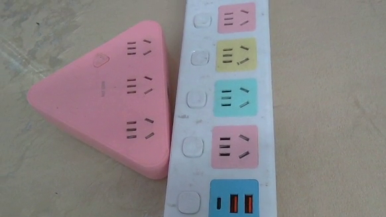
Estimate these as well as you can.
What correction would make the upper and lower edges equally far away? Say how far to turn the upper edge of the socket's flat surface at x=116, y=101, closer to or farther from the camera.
turn it closer to the camera by 34°
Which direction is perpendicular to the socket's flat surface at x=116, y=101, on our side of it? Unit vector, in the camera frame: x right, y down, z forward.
(-0.05, -0.53, -0.85)
